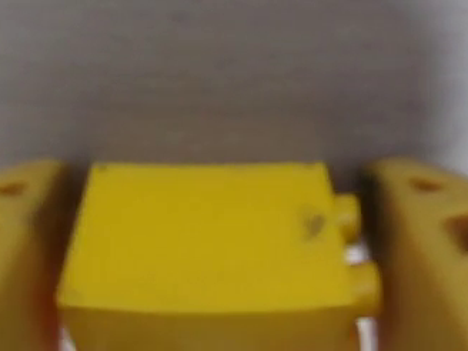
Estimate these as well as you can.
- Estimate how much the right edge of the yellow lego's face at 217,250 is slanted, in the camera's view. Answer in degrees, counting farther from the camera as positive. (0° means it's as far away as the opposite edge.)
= -2
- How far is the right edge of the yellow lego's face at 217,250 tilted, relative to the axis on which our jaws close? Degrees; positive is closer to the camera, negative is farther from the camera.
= 2
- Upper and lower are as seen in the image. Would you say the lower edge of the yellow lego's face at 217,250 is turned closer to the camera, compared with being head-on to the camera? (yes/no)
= yes
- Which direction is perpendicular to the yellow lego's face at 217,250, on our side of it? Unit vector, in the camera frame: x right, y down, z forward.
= (-0.01, -0.79, -0.61)
